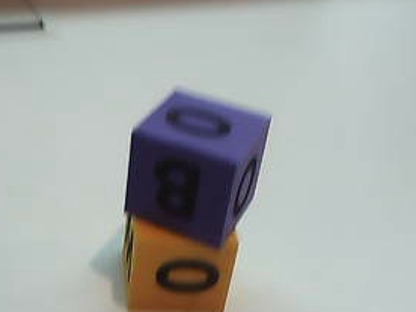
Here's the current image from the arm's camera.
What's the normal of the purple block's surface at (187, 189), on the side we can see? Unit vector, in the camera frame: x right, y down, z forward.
[-0.34, 0.46, -0.82]
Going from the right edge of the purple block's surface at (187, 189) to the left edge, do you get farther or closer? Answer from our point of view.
Farther.
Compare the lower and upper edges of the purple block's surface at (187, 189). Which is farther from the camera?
Lower.
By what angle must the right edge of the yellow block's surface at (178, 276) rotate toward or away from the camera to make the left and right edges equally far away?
Turn it toward the camera by 4 degrees.
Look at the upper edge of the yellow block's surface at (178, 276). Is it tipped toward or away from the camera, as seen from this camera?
Toward.
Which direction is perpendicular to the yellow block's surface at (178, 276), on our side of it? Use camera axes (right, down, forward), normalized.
[0.10, 0.55, -0.83]
